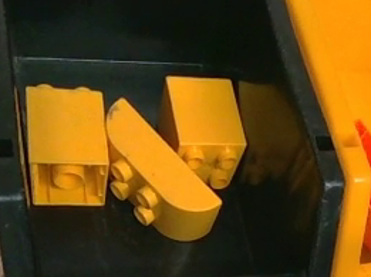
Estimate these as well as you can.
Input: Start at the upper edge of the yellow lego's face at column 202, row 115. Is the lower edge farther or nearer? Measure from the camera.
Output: nearer
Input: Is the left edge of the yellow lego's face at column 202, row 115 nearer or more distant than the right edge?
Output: nearer
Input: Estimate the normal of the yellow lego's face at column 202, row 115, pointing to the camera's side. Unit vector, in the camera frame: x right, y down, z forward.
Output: x=0.17, y=-0.61, z=-0.77
